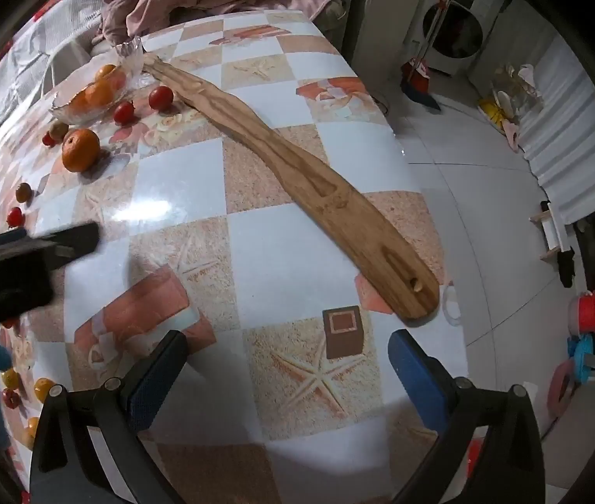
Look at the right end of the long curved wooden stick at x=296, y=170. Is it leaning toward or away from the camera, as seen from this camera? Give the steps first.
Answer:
Ends: right x=431, y=312; left x=140, y=59
Axis, left to right (right, down, forward): (0.66, 0.72, -0.22)
Result: Toward.
